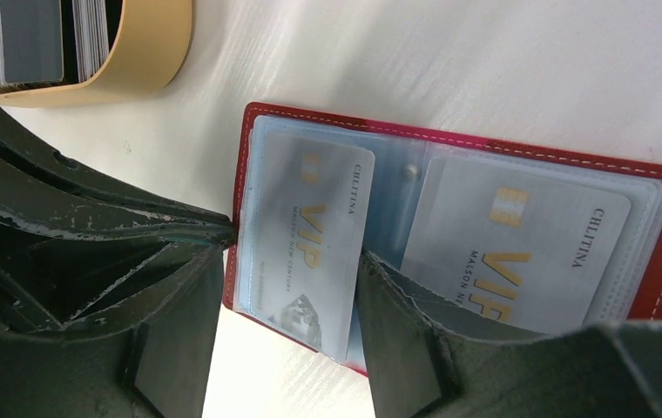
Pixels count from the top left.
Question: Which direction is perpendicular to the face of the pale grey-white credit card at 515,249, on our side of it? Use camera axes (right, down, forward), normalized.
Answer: [-0.42, 0.07, -0.90]

